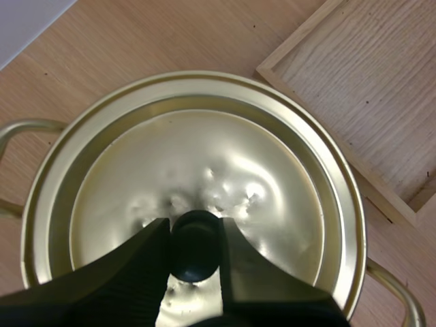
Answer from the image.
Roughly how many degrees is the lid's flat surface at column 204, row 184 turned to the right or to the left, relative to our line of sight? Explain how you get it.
Normal (right, down, forward): x=-0.02, y=-0.01, z=-1.00
Result: left by 4 deg

